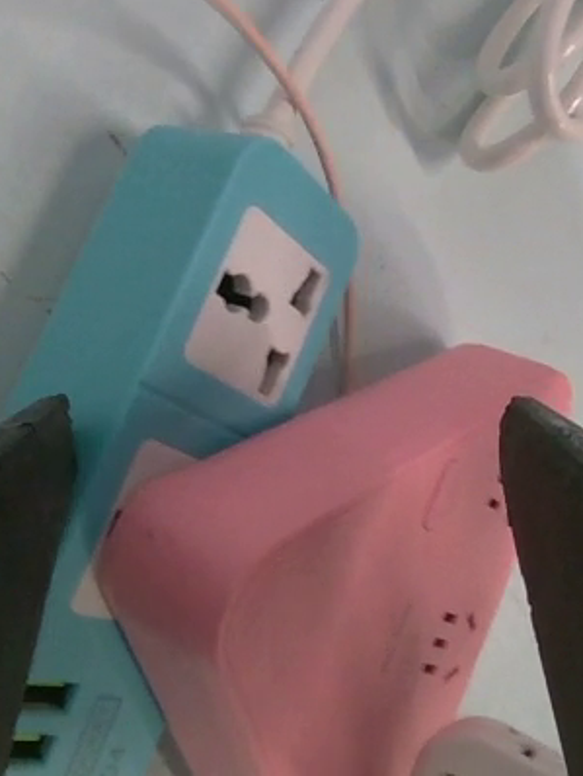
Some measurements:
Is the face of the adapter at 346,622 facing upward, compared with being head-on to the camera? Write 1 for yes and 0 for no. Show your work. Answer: Normal (right, down, forward): [0.72, 0.25, -0.65]
Result: 0
